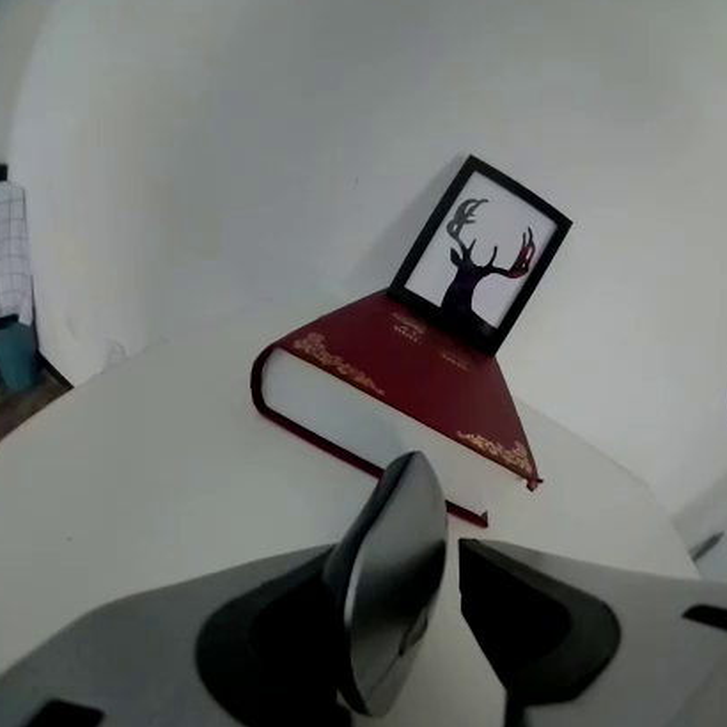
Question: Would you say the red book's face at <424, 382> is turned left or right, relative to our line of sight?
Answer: Right.

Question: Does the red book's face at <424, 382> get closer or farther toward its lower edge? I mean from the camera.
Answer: Closer.

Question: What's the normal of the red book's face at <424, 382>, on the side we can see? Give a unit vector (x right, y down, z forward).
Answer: [0.38, -0.81, -0.46]

